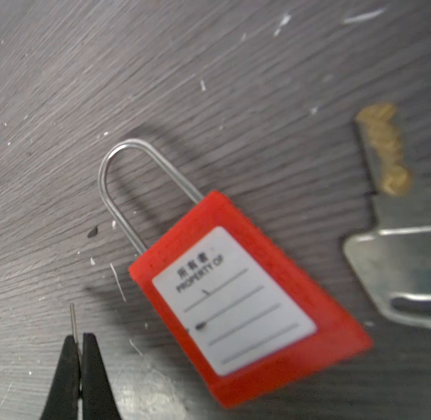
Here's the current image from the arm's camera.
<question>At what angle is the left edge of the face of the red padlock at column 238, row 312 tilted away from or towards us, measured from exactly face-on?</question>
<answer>Away by 5 deg</answer>
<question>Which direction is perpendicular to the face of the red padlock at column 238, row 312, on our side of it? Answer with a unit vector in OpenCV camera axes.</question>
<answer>(-0.13, -0.05, -0.99)</answer>
